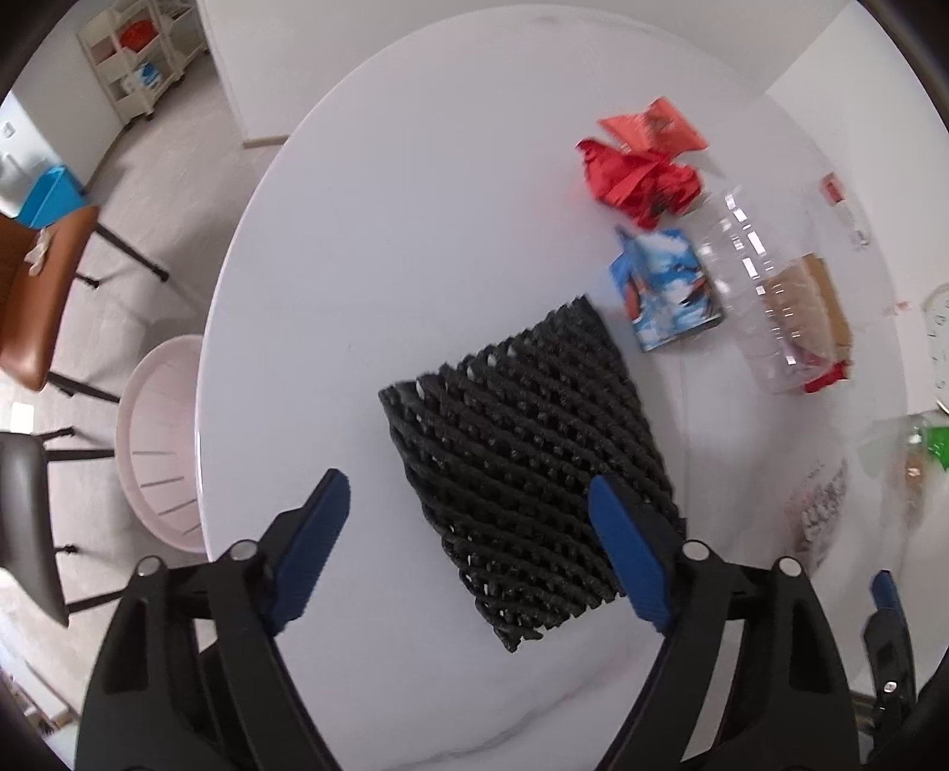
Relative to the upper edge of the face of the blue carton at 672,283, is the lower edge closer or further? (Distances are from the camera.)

Closer.

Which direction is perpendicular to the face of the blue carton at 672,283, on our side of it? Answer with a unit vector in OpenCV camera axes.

(0.03, -0.09, -1.00)

